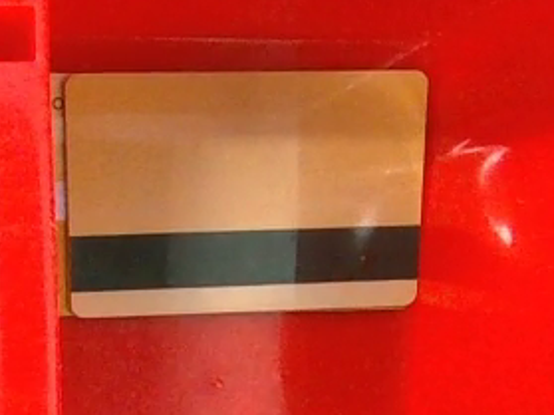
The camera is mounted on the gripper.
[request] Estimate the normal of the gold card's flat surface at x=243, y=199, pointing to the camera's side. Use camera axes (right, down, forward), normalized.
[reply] [0.37, -0.15, -0.92]
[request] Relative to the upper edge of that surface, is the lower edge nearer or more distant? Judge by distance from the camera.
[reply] Nearer.
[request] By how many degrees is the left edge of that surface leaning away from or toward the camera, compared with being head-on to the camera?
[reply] 20° toward.
